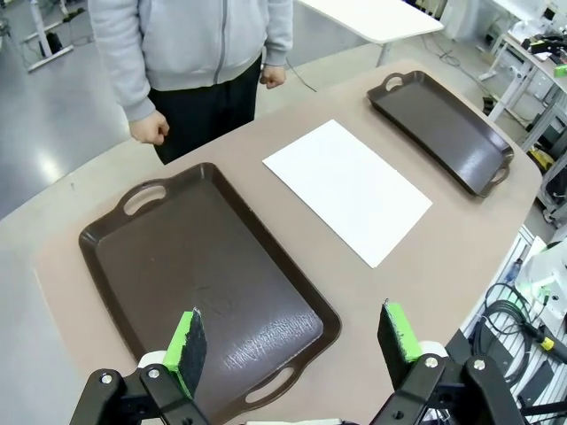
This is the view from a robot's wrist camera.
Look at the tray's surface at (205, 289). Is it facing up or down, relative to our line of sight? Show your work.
Normal (right, down, forward): (0.11, -0.50, -0.86)
Result: up
